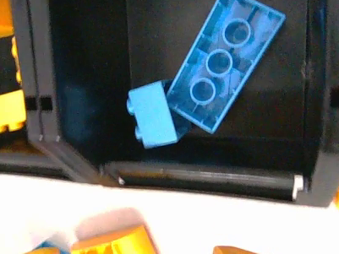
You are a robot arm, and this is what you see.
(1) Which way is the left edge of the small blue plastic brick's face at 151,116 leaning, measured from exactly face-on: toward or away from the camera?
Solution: away
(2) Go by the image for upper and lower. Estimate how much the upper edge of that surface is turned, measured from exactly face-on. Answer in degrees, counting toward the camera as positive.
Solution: 7
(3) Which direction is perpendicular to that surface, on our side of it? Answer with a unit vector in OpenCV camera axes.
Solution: (-0.28, 0.14, -0.95)
